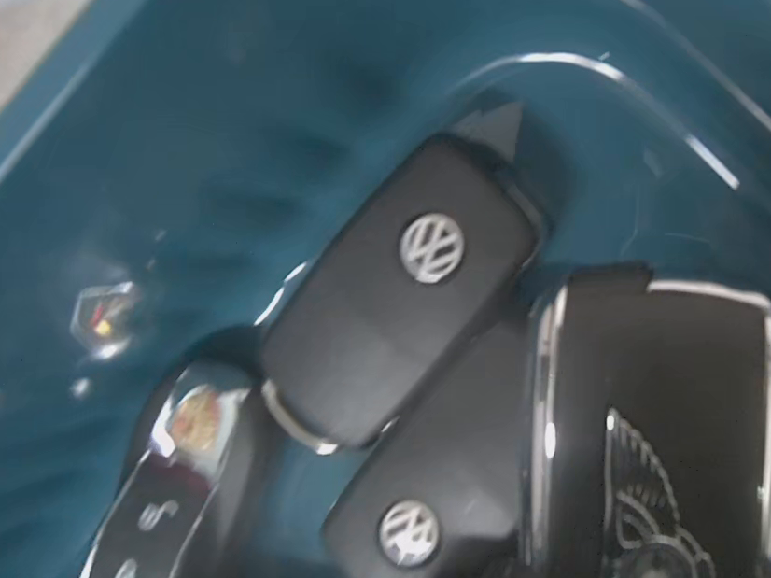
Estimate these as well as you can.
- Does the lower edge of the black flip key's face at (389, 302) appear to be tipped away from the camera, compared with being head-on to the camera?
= yep
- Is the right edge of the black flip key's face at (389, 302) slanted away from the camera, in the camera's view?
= nope
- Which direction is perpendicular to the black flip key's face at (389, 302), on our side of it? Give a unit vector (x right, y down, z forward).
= [-0.44, 0.13, -0.89]
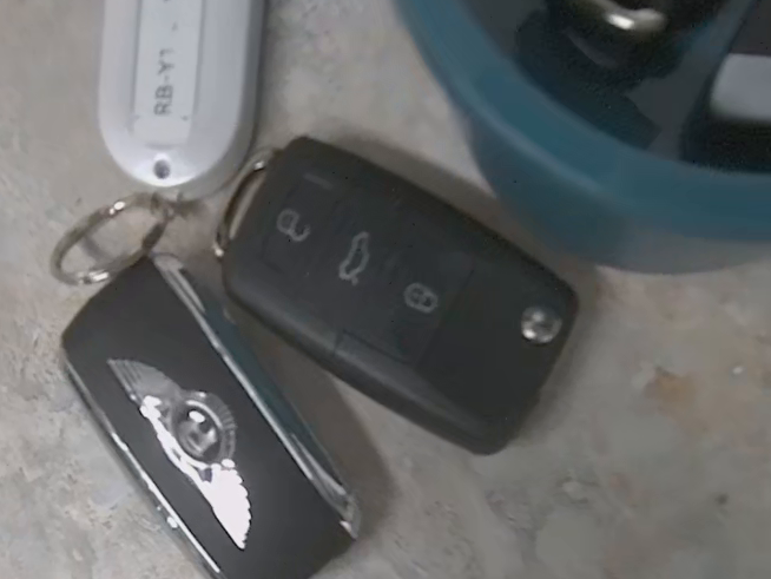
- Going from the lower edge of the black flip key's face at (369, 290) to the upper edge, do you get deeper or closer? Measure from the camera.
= deeper
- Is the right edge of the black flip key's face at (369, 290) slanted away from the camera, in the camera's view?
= nope
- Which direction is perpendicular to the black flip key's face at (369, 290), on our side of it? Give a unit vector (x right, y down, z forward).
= [-0.17, -0.23, -0.96]
